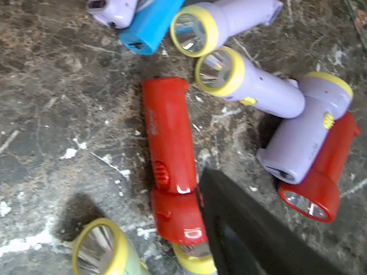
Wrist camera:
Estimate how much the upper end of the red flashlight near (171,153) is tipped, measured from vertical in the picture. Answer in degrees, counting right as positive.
-6
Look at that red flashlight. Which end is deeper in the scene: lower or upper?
The lower end
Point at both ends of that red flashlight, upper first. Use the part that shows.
(164,78) and (180,244)
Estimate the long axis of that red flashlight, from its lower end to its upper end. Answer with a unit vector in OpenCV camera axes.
x=-0.04, y=-0.98, z=-0.19
